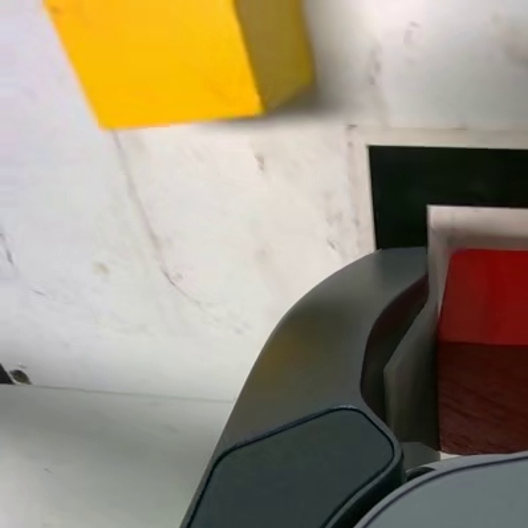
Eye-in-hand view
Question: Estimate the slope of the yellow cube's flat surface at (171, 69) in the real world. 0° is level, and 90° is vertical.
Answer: 5°

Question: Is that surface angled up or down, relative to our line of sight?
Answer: down

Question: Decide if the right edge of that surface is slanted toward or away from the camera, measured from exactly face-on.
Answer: toward

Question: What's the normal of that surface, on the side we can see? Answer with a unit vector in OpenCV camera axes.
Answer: x=-0.34, y=0.42, z=-0.85

